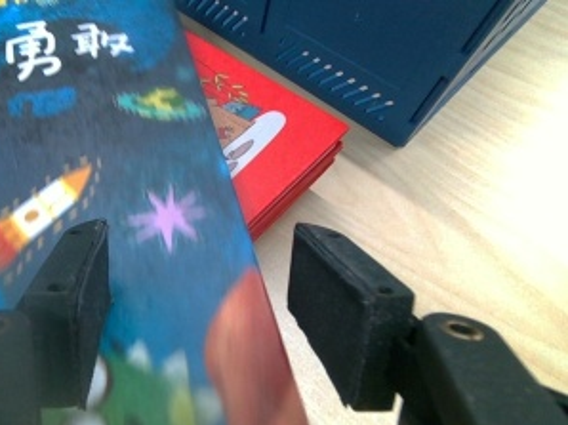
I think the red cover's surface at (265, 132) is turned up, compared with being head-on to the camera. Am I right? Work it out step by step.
Normal (right, down, forward): x=0.19, y=-0.52, z=-0.84
Result: yes

